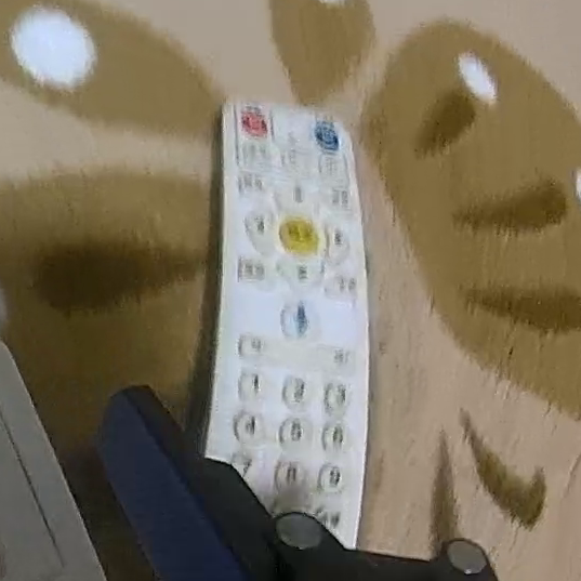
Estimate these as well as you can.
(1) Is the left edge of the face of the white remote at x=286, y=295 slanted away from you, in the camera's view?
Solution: no
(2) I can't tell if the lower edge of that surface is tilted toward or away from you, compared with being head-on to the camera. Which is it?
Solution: toward
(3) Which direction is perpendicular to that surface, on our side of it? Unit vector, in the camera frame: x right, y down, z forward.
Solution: x=0.38, y=-0.41, z=-0.83
